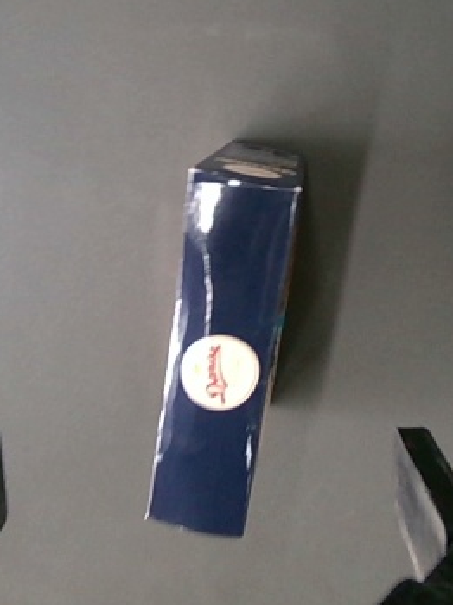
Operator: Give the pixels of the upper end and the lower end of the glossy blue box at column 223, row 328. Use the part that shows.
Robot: column 247, row 143 and column 198, row 531
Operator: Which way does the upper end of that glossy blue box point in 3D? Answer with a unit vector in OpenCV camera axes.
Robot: (0.12, -0.94, -0.31)
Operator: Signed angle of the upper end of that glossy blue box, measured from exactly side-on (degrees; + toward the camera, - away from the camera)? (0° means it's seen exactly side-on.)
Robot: 22
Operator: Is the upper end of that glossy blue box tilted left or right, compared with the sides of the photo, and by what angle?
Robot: 7° right
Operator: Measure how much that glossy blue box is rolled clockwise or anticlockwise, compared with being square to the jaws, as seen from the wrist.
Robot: 8° clockwise
